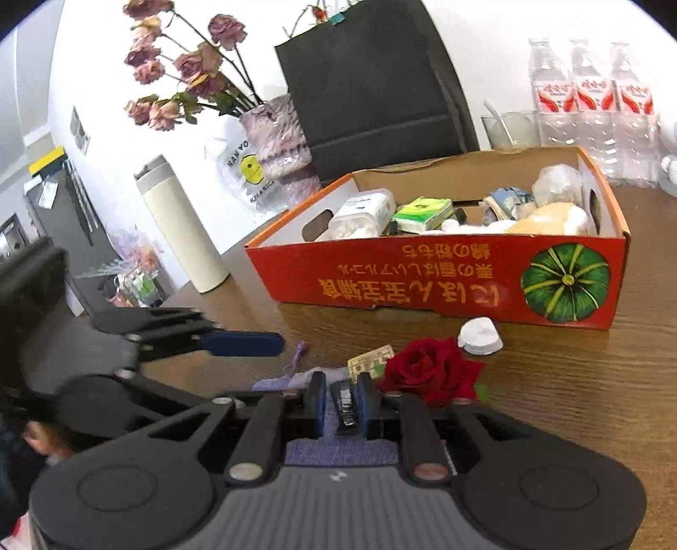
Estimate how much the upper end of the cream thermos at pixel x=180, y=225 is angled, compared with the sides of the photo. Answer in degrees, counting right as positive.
-30
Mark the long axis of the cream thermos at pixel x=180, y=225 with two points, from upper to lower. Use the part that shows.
x=147, y=163 and x=217, y=286
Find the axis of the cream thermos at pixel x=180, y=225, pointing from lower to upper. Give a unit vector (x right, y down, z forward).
[-0.37, -0.82, -0.45]
